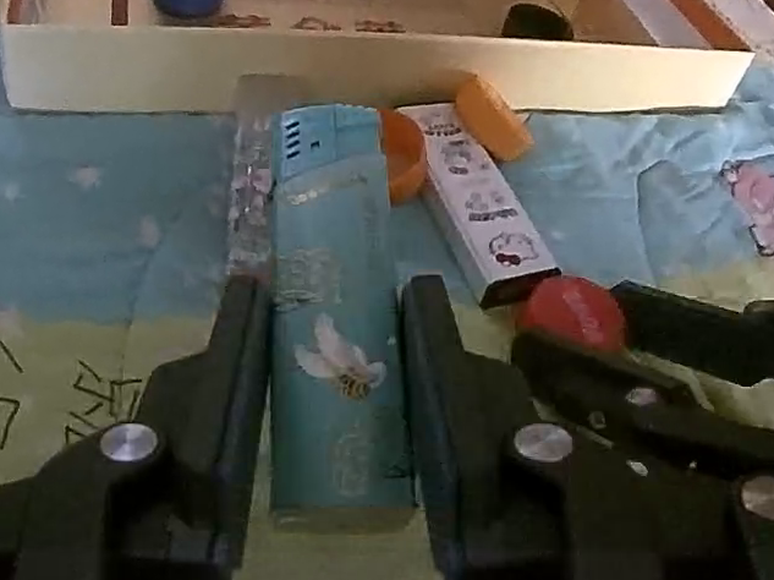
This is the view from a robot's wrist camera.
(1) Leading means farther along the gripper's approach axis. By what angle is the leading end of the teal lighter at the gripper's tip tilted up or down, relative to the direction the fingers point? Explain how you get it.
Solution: Ends: upper 319,106; lower 351,529
Axis, lower to upper (right, down, forward): x=-0.10, y=-0.89, z=0.45
Fingers: x=-0.07, y=-0.49, z=0.87
Result: 33 degrees up
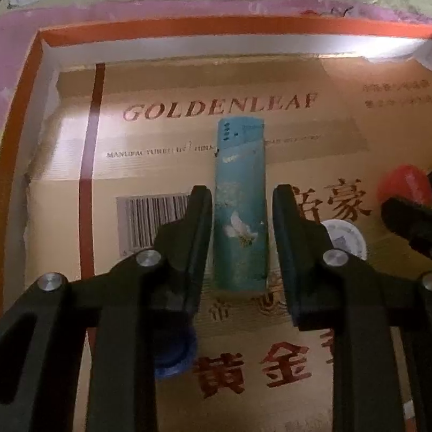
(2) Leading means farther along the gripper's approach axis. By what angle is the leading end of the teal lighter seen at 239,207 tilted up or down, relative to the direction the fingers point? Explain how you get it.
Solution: Ends: upper 238,116; lower 240,297
Axis, lower to upper (right, down, forward): x=0.02, y=-0.96, z=0.29
Fingers: x=0.07, y=-0.56, z=0.83
Result: 39 degrees up
